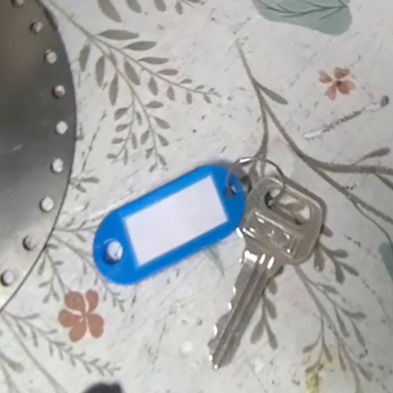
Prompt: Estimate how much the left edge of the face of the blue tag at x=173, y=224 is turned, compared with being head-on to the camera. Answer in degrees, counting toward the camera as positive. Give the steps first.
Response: Normal (right, down, forward): (-0.28, -0.14, -0.95)
Result: -18

